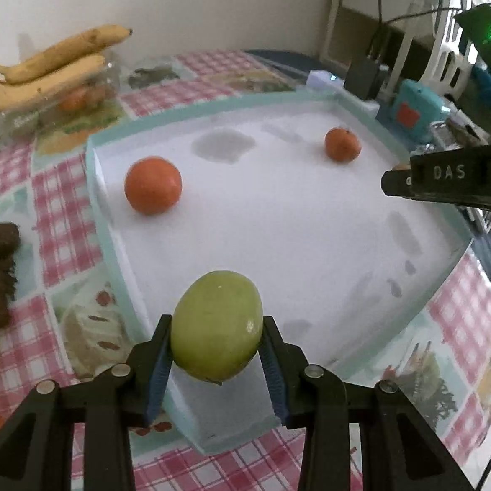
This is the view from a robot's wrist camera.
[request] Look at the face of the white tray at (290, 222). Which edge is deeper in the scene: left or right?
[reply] The right edge.
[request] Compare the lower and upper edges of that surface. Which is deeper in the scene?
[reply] The upper edge.
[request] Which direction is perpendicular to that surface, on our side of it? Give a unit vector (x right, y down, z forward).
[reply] (0.16, -0.49, -0.86)
